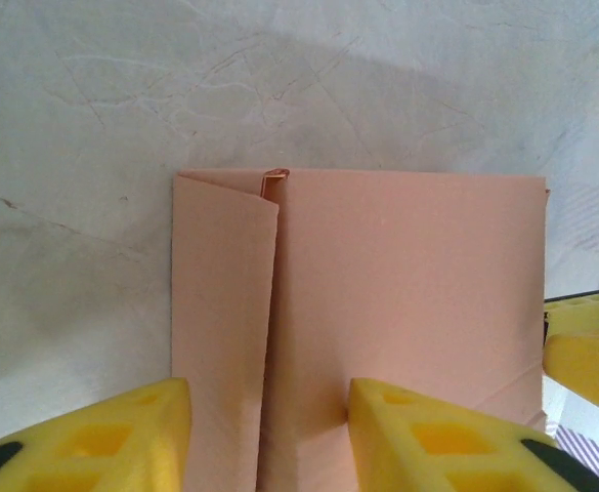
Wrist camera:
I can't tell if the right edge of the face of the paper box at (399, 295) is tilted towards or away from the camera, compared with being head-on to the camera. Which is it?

Away

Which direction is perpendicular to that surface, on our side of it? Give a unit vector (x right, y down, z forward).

[0.67, 0.06, -0.74]

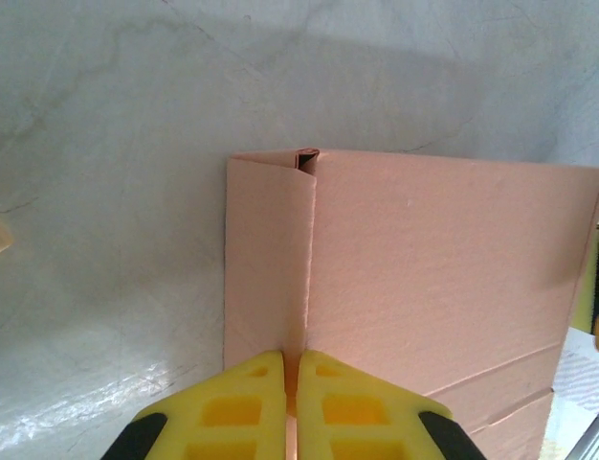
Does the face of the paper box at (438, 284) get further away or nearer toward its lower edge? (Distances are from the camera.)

Further away

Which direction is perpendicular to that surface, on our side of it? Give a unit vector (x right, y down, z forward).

[0.56, 0.23, -0.80]

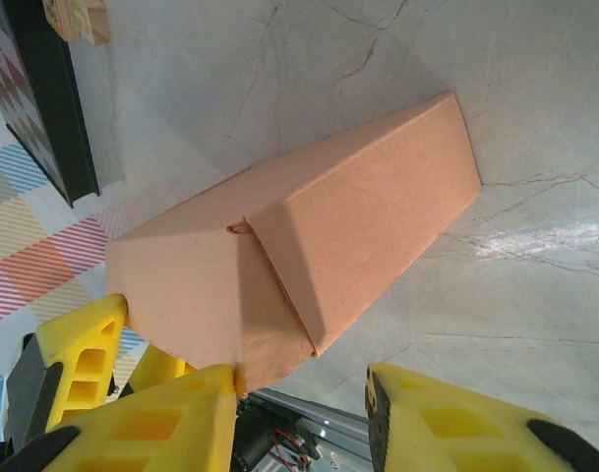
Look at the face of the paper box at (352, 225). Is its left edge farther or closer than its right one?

Closer

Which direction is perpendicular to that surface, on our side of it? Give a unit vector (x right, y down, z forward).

[0.59, -0.05, -0.80]

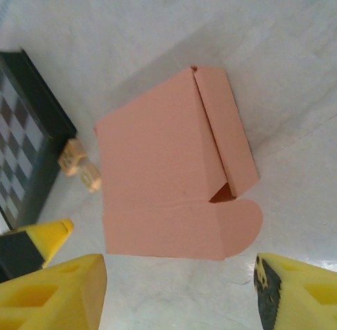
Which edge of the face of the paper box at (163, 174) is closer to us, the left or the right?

Right

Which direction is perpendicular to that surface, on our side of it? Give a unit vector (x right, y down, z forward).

[-0.71, -0.04, -0.70]

